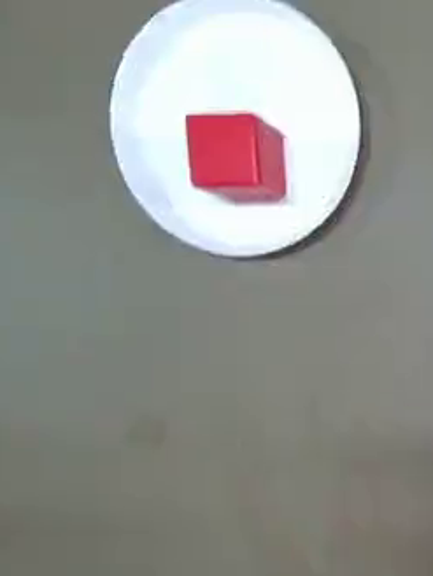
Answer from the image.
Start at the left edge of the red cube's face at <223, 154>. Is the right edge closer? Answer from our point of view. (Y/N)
Y
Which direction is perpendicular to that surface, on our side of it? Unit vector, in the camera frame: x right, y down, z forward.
[-0.42, -0.03, -0.91]
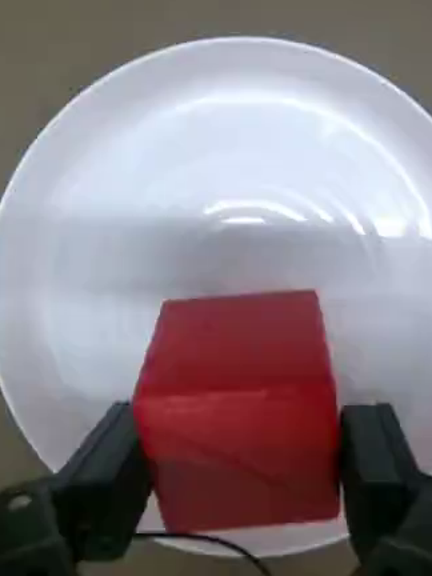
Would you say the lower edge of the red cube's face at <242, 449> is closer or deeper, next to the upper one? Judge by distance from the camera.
deeper
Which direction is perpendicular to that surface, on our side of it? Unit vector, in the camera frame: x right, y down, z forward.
[-0.09, 0.42, -0.90]
